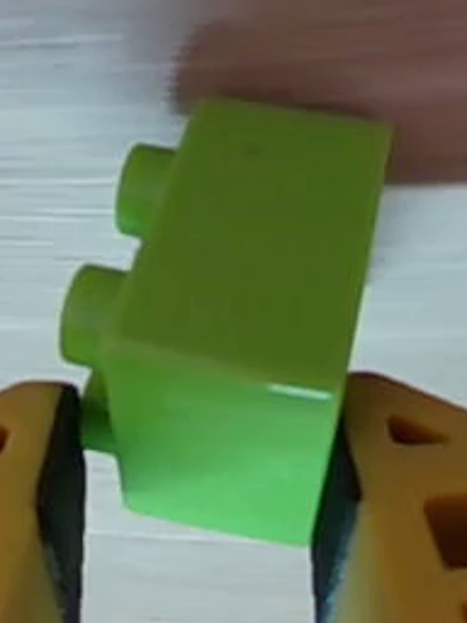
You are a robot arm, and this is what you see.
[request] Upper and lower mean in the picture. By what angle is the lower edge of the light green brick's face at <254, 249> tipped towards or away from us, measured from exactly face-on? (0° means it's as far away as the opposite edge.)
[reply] Towards by 39°
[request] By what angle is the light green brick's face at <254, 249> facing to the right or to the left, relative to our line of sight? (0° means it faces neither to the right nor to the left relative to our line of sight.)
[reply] Right by 5°
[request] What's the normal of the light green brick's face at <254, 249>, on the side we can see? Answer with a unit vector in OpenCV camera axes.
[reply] (0.05, -0.57, -0.82)
